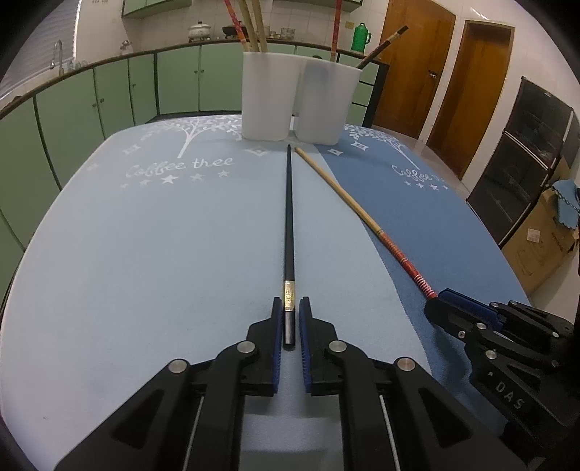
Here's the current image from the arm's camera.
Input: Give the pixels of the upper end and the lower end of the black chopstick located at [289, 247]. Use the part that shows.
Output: [289, 145] and [289, 349]
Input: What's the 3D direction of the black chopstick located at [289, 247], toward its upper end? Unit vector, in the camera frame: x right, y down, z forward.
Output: (0.00, -0.73, 0.68)
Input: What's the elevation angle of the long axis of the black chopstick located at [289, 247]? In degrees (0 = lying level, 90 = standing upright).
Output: 0°
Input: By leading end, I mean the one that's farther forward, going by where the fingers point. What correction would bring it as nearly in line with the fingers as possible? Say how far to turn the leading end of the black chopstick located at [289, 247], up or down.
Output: Turn it 34° down
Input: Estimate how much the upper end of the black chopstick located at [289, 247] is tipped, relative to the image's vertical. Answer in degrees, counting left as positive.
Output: 0
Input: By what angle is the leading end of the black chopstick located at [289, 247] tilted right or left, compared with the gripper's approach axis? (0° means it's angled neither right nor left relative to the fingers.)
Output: 0°
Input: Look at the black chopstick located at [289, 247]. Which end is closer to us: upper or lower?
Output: Lower
